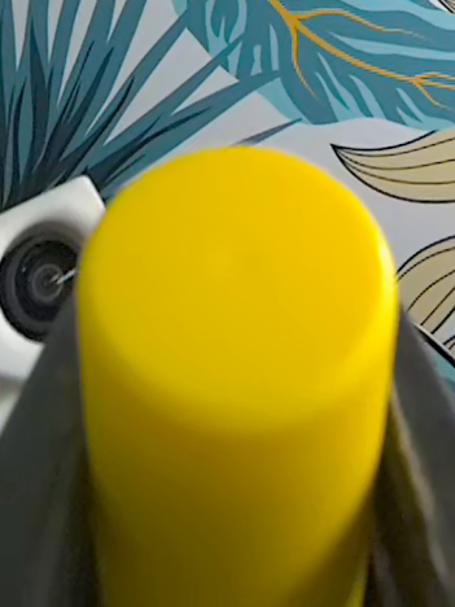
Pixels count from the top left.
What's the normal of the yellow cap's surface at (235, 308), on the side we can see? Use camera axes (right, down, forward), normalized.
(0.06, -0.49, -0.87)
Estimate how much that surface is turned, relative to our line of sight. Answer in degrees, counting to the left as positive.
-5
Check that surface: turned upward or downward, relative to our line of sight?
Upward
